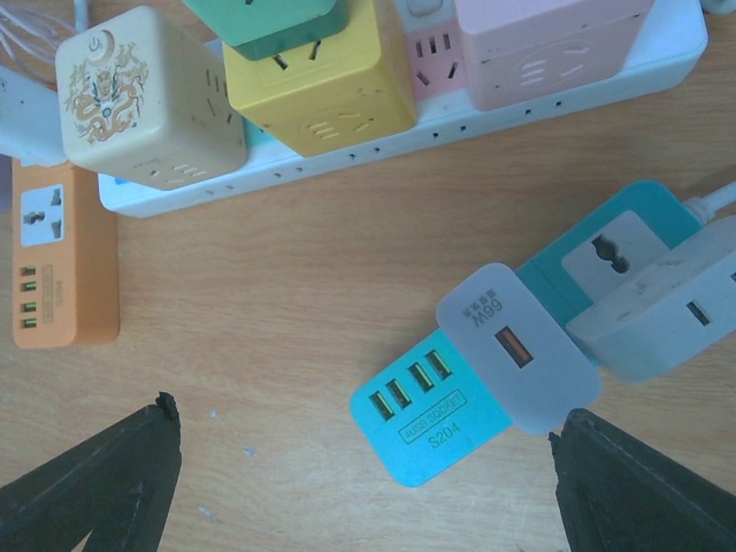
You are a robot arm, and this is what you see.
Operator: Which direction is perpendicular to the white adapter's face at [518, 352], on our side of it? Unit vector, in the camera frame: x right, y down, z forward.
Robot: [-0.30, -0.09, -0.95]
